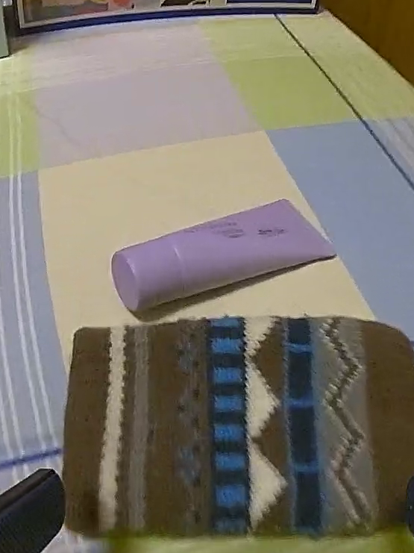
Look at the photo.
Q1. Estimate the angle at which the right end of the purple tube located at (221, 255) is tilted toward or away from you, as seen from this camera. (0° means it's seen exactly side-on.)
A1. away by 37°

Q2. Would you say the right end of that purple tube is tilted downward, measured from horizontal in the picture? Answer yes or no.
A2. no

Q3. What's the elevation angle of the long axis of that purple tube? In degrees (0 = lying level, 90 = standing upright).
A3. 11°

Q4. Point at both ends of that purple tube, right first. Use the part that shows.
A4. (327, 222) and (115, 291)

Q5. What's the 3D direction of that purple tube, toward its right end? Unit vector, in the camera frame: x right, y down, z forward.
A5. x=0.79, y=-0.28, z=0.54

